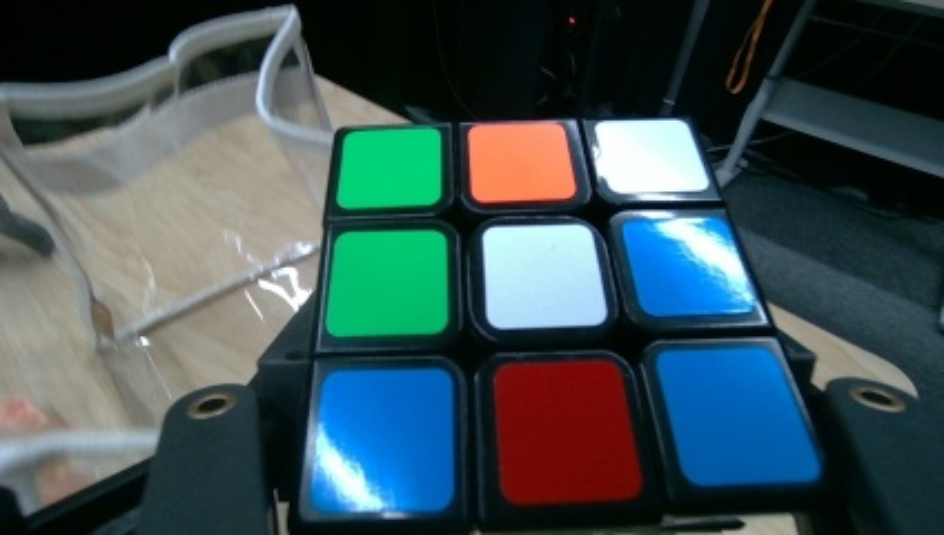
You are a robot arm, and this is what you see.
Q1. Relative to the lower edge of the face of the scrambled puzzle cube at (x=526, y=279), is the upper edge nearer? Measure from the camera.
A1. no

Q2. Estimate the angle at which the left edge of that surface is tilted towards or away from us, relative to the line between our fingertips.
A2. 1 degree away

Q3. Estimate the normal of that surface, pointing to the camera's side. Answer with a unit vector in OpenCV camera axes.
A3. x=-0.01, y=-0.53, z=-0.85

